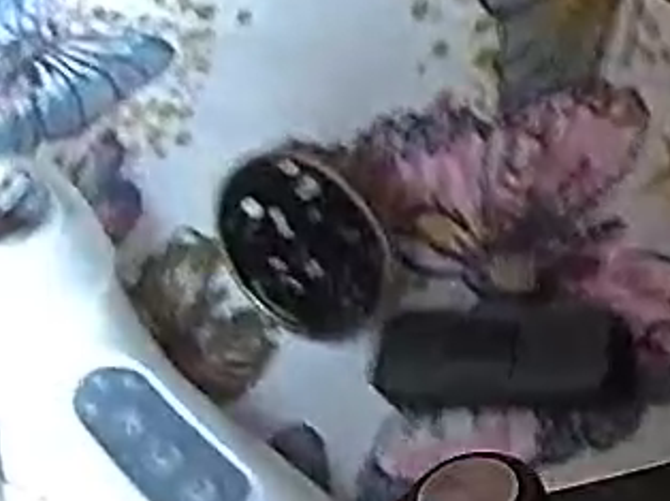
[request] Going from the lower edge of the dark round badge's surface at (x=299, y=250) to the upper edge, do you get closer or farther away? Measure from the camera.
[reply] Closer
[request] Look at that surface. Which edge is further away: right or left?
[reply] The left edge
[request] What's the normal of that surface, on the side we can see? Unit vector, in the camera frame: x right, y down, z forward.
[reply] [-0.44, 0.43, -0.79]
